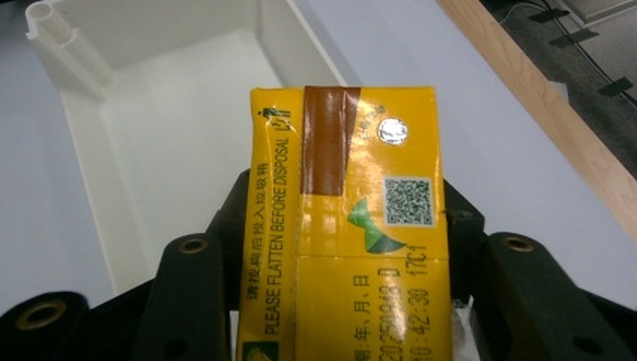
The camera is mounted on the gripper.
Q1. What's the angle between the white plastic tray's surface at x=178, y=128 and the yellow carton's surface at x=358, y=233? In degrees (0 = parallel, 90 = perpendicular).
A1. 9 degrees

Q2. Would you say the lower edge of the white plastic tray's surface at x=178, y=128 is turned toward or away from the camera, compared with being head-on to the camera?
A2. toward

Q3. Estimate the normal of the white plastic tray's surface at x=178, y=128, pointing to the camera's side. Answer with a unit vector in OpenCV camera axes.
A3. x=0.06, y=-0.37, z=-0.93

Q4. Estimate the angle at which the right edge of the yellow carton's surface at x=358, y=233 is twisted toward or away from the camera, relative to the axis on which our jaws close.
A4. toward by 1 degree

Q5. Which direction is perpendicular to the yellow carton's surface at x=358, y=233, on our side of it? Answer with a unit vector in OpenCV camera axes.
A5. x=-0.01, y=-0.24, z=-0.97

